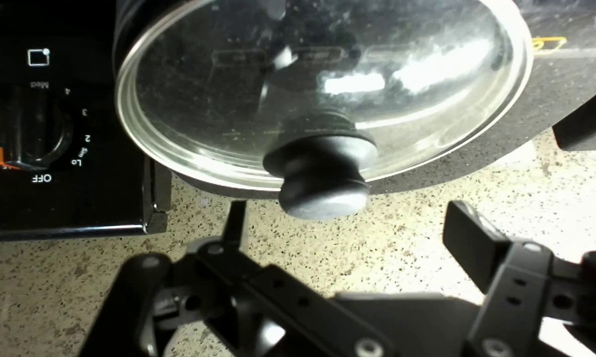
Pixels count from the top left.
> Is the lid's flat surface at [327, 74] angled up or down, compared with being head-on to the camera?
Down.
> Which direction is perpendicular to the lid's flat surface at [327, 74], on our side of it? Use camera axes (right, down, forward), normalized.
[0.06, 0.90, -0.43]
